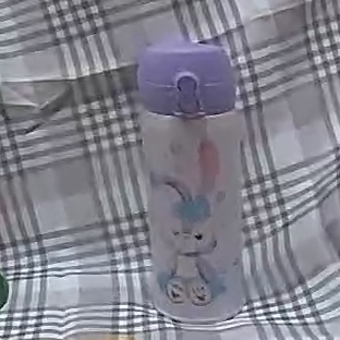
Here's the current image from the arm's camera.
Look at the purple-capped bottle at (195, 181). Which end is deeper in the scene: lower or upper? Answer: Lower
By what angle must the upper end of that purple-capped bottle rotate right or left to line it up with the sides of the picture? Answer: Turn it 2 degrees right
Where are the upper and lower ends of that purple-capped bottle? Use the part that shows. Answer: (187, 40) and (199, 323)
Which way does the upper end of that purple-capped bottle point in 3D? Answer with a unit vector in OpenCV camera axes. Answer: x=-0.03, y=-0.95, z=-0.31
